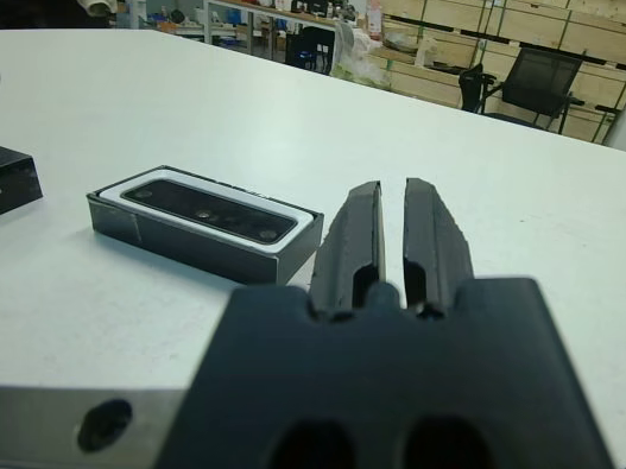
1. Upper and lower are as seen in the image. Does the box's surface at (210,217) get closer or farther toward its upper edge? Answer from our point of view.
Farther
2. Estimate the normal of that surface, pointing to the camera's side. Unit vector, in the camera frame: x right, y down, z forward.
(0.06, -0.83, -0.55)
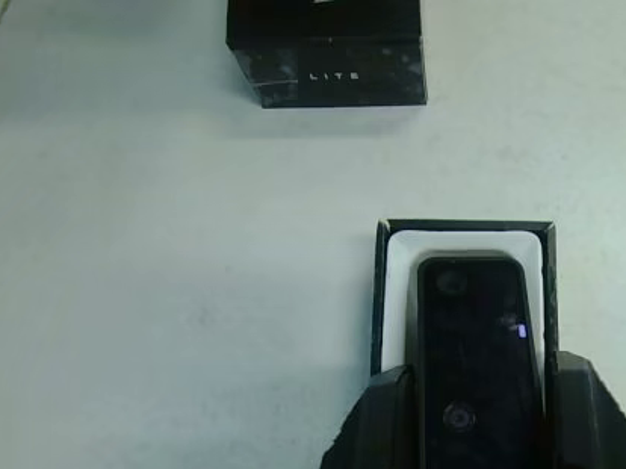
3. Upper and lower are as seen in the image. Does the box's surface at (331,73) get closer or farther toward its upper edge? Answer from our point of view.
Closer
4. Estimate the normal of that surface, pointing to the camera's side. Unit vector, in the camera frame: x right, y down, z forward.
(-0.04, 0.89, -0.46)
